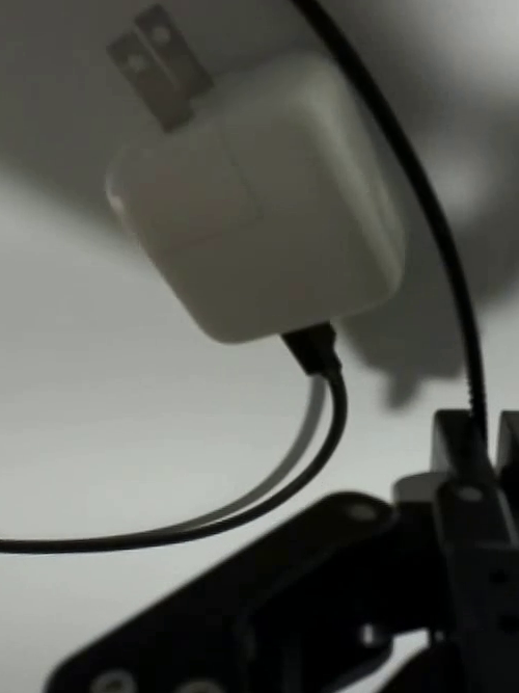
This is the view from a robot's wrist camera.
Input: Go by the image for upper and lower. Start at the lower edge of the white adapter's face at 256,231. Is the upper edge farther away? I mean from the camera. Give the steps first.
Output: Normal (right, down, forward): [-0.19, 0.62, -0.76]
Result: no
